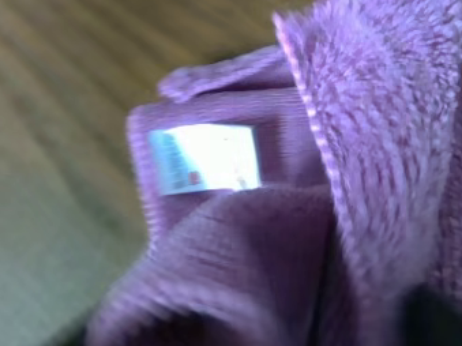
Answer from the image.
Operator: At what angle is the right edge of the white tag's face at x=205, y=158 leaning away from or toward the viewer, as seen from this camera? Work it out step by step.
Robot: Normal (right, down, forward): x=-0.33, y=0.03, z=-0.95
Result: Toward by 22°
